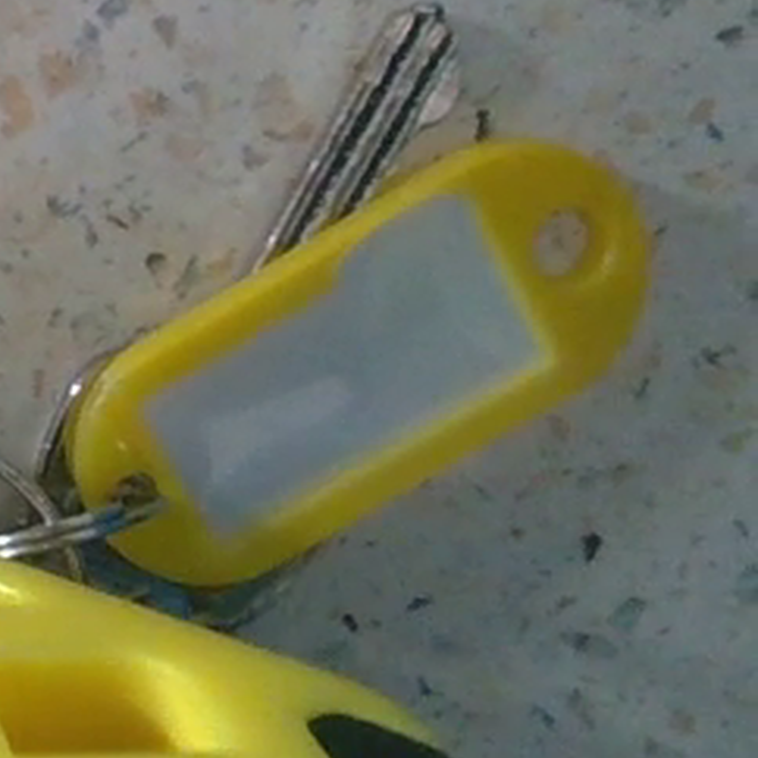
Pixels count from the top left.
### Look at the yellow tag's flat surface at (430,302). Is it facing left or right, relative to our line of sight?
Right.

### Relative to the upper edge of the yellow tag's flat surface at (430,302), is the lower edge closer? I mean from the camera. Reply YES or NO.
NO

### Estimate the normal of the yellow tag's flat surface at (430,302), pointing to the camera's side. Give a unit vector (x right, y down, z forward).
x=0.39, y=0.29, z=-0.88

